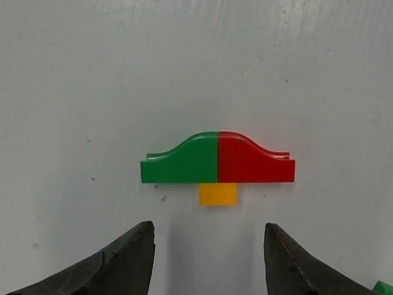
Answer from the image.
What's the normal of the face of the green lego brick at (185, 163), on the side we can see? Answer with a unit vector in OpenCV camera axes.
[-0.13, 0.11, -0.99]
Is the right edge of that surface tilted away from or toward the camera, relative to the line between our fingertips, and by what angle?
toward by 3°
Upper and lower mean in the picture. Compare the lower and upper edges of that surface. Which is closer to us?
upper
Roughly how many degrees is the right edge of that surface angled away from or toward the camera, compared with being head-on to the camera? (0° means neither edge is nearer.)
toward by 9°
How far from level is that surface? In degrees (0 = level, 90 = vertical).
6°
